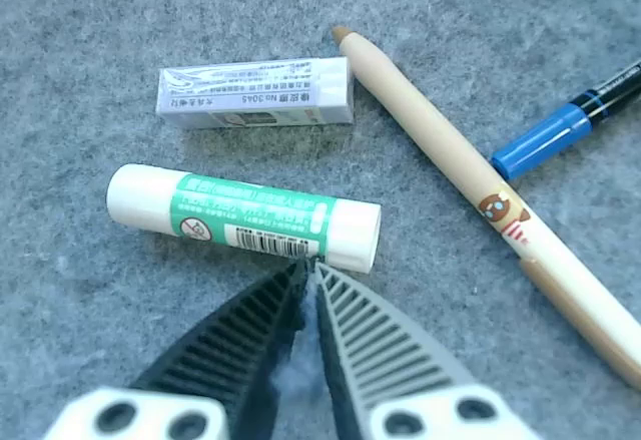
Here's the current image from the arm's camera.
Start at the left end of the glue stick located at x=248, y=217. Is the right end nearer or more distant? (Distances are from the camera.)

nearer

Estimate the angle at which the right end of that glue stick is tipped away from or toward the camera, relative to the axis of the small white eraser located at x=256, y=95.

toward the camera by 1°

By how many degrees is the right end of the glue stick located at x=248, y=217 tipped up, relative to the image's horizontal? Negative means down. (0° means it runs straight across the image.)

-10

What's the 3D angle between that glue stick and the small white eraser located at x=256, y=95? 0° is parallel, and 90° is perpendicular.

9°

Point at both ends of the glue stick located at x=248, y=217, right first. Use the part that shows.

x=377, y=241 and x=107, y=191

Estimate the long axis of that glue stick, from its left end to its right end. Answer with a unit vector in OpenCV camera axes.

[0.96, 0.17, -0.21]

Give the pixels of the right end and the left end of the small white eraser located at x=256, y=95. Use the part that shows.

x=353, y=91 and x=155, y=99

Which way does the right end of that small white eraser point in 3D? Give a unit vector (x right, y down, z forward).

[0.98, 0.01, -0.19]

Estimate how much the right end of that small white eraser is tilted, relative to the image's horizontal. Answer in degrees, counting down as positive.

-3

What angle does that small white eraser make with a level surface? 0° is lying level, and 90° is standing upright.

1°

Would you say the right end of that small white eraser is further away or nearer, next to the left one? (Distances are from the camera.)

nearer

